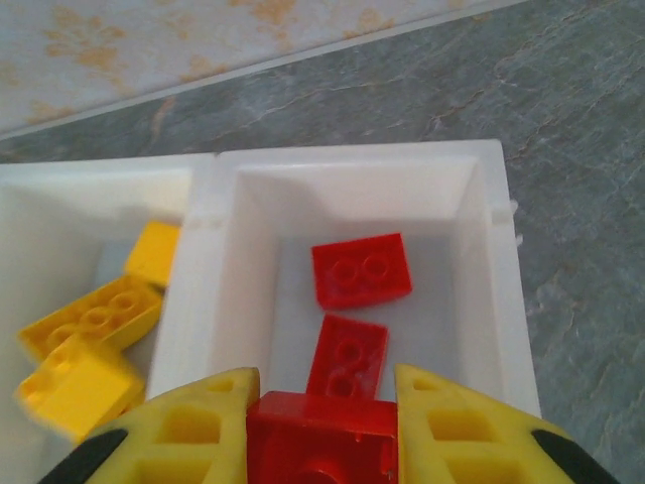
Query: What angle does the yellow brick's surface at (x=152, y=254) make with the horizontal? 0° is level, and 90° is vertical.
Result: 2 degrees
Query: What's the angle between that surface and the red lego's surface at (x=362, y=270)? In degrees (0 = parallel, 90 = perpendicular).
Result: 1 degree
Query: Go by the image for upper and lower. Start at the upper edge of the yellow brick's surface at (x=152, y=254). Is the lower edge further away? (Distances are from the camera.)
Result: no
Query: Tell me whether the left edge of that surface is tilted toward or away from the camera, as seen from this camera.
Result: away from the camera
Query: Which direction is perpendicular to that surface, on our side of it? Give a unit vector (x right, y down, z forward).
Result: (-0.18, -0.35, -0.92)
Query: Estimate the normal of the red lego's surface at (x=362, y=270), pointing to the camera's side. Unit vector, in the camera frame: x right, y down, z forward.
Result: (-0.18, -0.36, -0.91)
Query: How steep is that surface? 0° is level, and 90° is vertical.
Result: 2 degrees
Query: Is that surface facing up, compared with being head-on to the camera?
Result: yes
